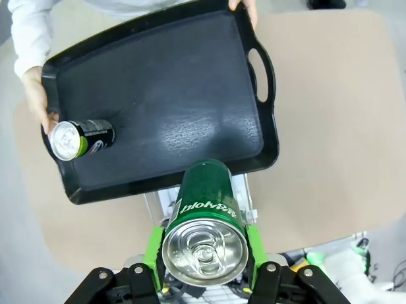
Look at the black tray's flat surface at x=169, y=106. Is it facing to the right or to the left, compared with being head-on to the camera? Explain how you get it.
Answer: Normal (right, down, forward): (-0.11, 0.15, -0.98)
Result: To the left.
